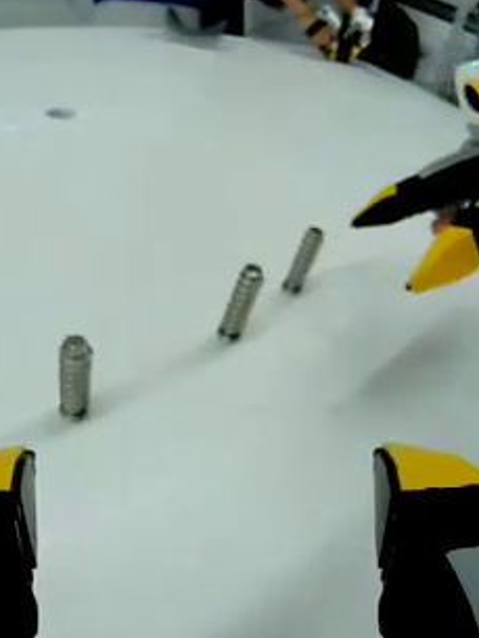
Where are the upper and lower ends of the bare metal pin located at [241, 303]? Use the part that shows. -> [255, 265] and [226, 340]
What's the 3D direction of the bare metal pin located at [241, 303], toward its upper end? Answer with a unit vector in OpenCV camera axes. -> x=0.28, y=-0.69, z=-0.67
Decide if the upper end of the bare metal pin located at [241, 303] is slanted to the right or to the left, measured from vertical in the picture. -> right
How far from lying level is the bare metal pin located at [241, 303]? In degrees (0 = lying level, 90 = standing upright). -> 89 deg
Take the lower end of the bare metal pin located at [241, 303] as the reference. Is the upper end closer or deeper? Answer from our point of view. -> closer
